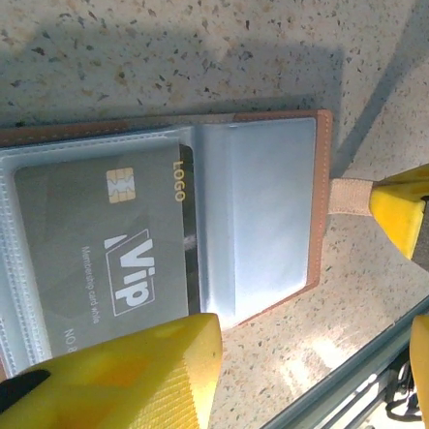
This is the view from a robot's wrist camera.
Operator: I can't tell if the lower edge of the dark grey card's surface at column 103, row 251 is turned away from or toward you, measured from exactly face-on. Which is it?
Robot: away from me
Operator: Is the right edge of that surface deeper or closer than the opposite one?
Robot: deeper
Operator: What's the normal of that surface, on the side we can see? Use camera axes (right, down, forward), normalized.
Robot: x=0.55, y=0.31, z=-0.78
